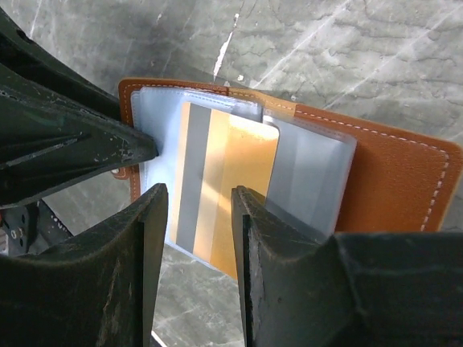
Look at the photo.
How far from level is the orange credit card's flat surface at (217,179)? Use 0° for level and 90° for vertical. 5°
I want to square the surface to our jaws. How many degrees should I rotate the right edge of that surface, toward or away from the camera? Turn it 32° away from the camera
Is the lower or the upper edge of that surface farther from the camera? The lower edge
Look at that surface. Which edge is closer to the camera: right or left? The right edge
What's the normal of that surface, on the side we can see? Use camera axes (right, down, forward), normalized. (-0.47, 0.30, -0.83)
